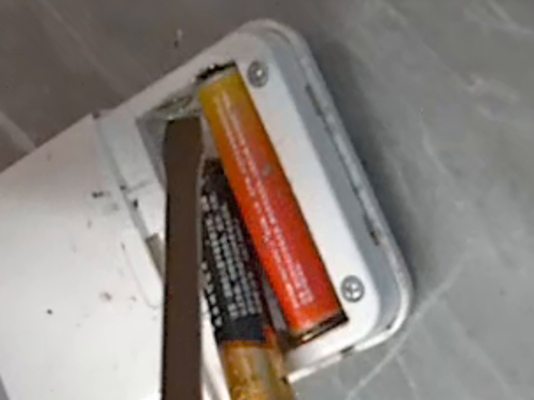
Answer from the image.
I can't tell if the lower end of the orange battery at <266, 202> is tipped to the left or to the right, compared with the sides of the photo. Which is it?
To the right

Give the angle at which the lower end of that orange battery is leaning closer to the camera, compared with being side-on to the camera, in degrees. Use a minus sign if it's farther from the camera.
9

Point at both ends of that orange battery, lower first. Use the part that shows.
<320, 333> and <212, 70>

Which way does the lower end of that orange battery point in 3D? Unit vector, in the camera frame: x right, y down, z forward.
x=0.40, y=0.90, z=-0.16

